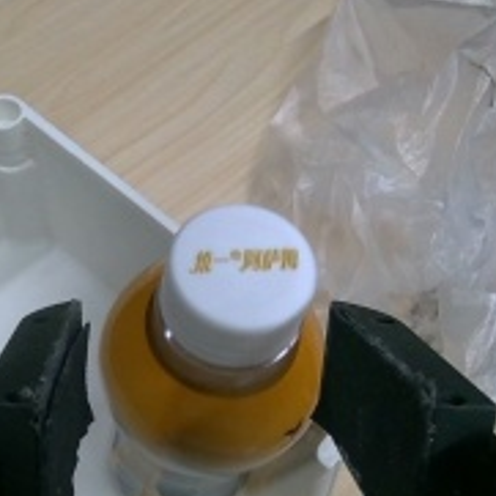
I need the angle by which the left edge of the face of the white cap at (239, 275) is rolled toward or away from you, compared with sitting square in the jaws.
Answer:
toward me by 2°
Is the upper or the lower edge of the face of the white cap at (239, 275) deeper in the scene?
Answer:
the upper edge
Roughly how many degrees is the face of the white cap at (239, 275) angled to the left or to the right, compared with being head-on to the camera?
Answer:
to the right by 10°
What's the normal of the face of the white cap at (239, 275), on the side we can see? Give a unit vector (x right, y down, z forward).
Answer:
x=0.17, y=-0.49, z=-0.86
